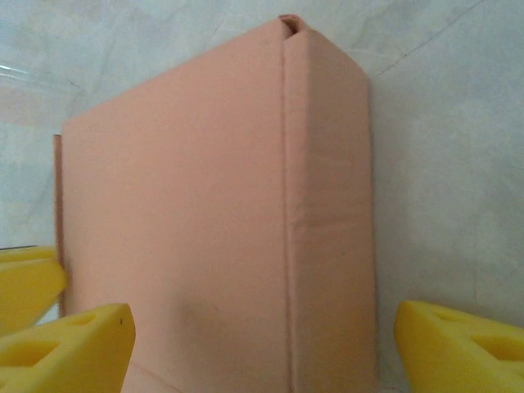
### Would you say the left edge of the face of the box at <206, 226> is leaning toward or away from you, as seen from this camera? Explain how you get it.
Normal (right, down, forward): (-0.63, 0.00, -0.78)
Result: away

